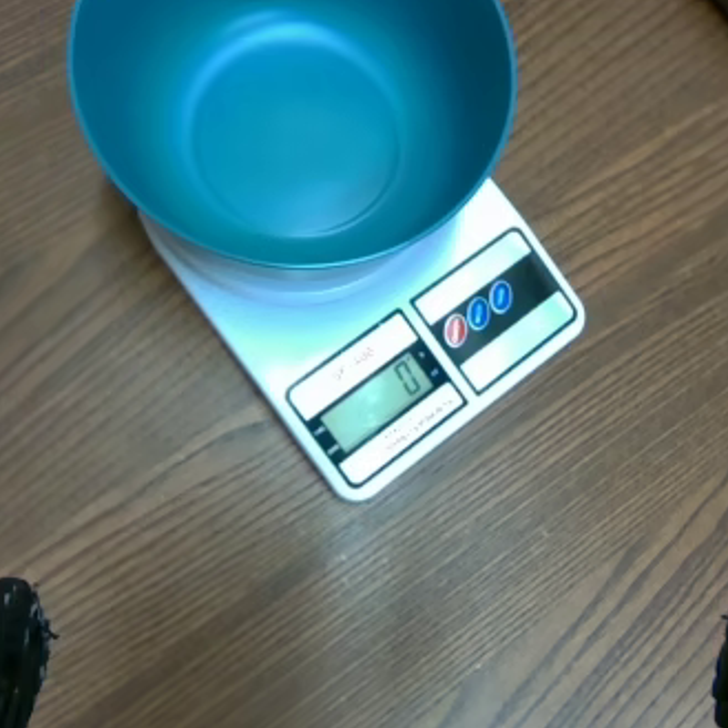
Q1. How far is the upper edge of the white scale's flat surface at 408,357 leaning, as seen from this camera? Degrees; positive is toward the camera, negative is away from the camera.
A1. -7

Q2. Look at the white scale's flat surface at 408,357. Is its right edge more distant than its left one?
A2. yes

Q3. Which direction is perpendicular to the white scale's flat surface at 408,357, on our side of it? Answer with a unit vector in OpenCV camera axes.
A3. x=0.16, y=-0.11, z=-0.98

